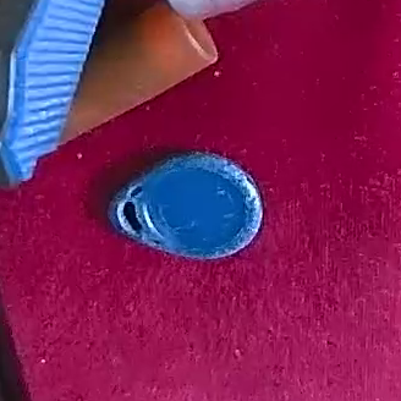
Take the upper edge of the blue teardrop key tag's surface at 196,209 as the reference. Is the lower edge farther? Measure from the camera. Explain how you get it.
Normal (right, down, forward): x=-0.10, y=0.38, z=-0.92
Result: Yes
